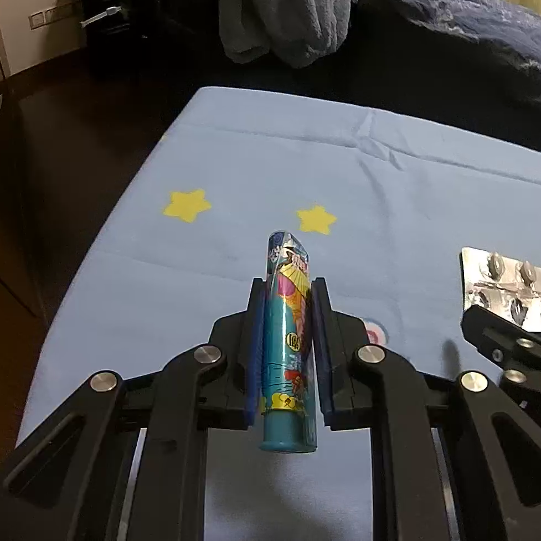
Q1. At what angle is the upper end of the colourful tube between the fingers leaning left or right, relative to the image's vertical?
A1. left by 1°

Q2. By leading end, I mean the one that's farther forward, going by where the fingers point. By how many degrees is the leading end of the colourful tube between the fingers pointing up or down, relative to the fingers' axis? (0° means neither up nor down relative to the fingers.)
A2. up by 28°

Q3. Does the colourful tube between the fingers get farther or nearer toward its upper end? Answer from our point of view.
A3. farther

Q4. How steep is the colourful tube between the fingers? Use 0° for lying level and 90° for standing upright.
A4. 1°

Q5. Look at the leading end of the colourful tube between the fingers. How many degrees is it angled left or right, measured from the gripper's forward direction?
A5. 0°

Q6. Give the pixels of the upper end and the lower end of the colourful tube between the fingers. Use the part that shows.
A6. (286, 231) and (289, 452)

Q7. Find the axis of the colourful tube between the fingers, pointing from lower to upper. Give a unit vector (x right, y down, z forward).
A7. (0.02, -0.82, 0.57)

